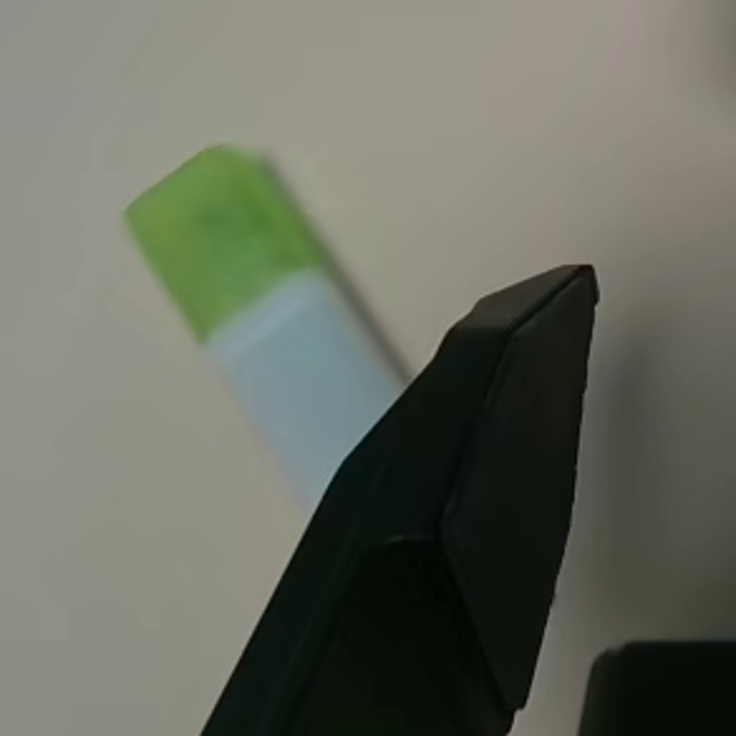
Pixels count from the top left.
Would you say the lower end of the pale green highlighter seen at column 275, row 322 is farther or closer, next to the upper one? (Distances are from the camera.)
closer
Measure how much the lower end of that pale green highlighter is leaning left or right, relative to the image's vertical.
30° right
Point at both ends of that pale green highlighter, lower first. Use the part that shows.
column 364, row 476 and column 182, row 160
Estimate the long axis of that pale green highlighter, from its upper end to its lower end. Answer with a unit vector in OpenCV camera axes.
[0.46, 0.81, -0.37]
